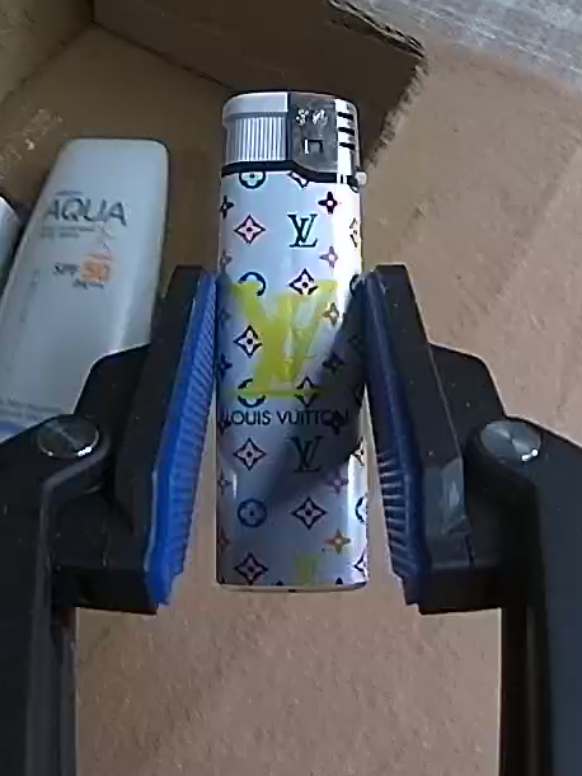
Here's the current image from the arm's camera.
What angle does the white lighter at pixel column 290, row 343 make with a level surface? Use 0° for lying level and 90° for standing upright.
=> 21 degrees
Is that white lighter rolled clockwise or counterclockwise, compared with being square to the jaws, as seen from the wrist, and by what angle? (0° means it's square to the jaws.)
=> 0 degrees
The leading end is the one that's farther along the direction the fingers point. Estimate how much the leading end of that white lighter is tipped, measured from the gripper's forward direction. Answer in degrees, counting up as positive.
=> 57
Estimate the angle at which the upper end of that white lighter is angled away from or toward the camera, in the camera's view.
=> 0 degrees
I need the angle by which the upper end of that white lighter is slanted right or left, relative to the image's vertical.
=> 0 degrees
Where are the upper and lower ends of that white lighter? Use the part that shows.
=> column 290, row 92 and column 290, row 592
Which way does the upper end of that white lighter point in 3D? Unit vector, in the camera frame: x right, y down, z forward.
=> [0.00, -1.00, -0.06]
